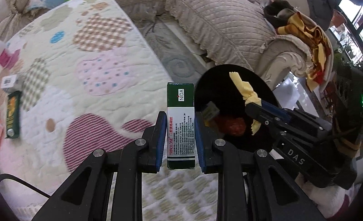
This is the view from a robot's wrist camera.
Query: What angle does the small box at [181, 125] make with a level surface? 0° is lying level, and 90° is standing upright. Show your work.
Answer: Ends: lower [182, 168]; upper [179, 82]
Axis, upper to lower (right, down, forward): (0.03, 1.00, -0.05)
Up: (0.20, -0.33, -0.92)
Result: 16 degrees
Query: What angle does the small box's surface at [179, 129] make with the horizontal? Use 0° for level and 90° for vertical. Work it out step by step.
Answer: Normal (right, down, forward): (0.03, -0.05, -1.00)
Up: (0.20, -0.33, -0.92)
Result: 19 degrees
